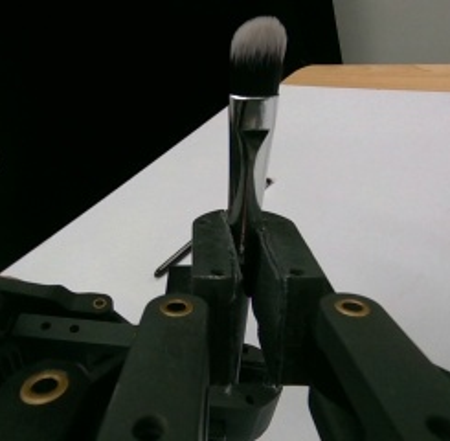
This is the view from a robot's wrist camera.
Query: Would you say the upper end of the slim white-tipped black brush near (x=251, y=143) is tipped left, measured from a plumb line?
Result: Nope.
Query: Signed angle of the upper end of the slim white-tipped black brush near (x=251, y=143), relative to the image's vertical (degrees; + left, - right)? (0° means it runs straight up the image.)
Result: -4
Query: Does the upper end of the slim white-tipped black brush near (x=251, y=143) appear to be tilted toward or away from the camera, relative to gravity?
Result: Away.
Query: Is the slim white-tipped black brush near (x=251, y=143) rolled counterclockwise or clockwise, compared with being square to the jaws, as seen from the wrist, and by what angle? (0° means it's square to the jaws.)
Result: 1° clockwise.
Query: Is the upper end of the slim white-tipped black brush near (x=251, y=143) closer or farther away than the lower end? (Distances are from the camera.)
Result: Closer.
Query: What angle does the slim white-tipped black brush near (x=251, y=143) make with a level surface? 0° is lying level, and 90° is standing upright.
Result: 62°.
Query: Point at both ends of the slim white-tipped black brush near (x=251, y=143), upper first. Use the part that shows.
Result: (x=260, y=16) and (x=242, y=258)
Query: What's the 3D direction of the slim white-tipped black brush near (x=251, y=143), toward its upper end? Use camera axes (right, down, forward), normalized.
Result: (0.05, -0.91, -0.42)
